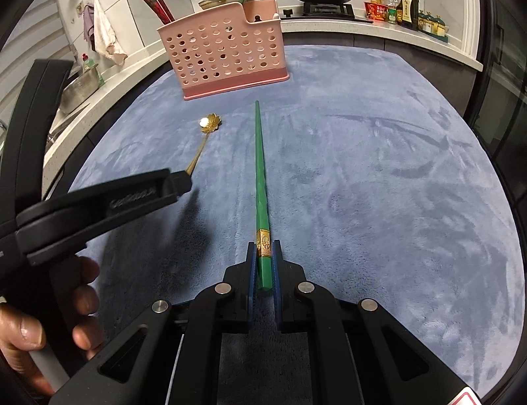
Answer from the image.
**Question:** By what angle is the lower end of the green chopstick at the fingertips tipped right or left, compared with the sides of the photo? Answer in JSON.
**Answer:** {"direction": "right", "degrees": 3}

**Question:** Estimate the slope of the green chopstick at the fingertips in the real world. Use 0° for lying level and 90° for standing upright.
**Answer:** 5 degrees

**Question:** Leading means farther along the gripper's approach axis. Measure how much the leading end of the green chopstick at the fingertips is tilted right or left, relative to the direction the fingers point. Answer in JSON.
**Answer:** {"direction": "left", "degrees": 3}

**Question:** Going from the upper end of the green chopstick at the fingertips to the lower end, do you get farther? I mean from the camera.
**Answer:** no

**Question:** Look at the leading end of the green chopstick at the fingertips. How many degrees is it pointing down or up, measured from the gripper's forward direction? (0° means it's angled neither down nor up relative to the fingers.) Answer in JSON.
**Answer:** {"direction": "up", "degrees": 36}

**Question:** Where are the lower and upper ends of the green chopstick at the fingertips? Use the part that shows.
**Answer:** x=266, y=290 and x=257, y=100

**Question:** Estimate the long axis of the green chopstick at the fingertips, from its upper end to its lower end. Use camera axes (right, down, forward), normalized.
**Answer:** [0.04, 0.78, -0.62]

